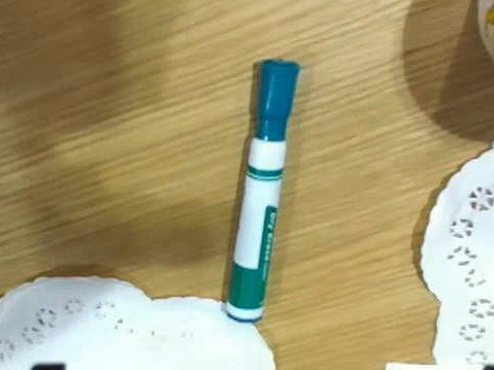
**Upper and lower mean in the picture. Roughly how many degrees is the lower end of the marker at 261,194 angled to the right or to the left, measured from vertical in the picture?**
Left by 9 degrees

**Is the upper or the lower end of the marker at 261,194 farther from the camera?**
Lower

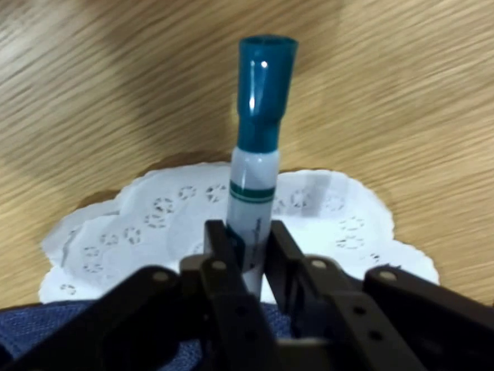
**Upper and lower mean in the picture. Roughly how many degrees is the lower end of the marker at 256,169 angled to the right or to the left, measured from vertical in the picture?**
Left by 6 degrees

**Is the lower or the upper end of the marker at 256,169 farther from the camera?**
Lower

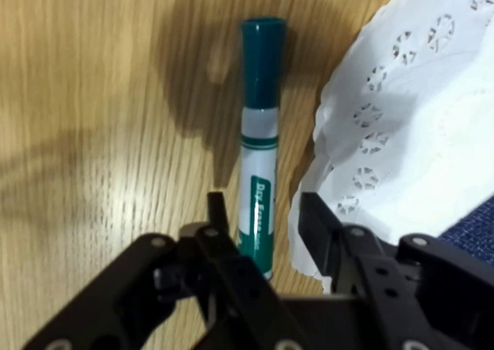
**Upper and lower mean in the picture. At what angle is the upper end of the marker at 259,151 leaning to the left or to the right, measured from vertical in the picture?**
Right by 2 degrees

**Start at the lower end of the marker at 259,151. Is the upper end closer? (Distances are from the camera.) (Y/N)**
Y

